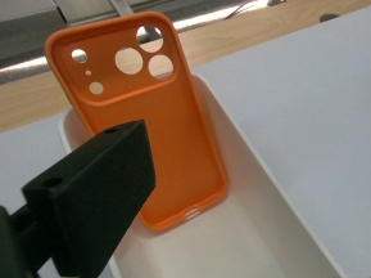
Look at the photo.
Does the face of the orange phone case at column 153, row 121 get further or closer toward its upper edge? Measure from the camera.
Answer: closer
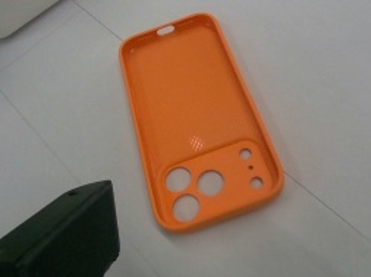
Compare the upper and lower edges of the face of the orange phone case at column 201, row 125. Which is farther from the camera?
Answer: upper
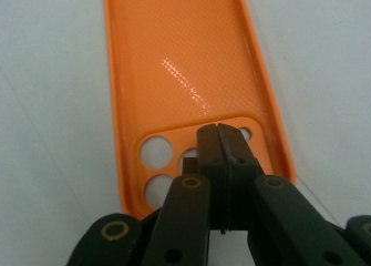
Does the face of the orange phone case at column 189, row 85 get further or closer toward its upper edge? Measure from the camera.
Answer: further
